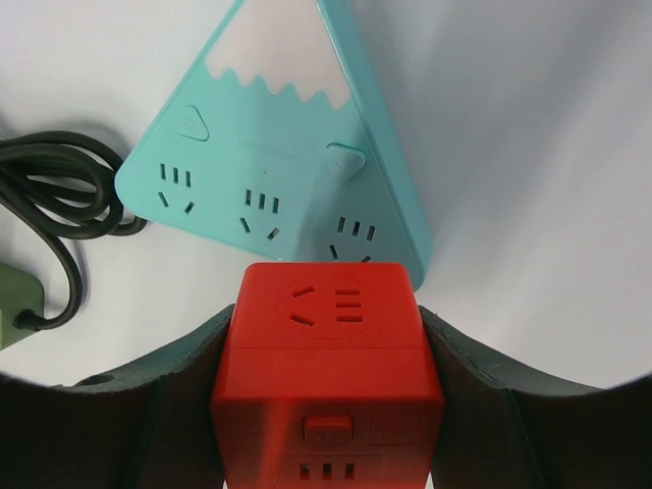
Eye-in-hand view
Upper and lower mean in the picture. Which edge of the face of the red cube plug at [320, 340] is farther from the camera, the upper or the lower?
The upper edge.
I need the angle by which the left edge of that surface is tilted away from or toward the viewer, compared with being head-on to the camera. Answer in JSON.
{"direction": "none", "degrees": 0}
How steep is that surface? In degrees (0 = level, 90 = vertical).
74°.
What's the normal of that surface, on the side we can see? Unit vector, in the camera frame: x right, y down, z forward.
[0.01, -0.79, -0.62]
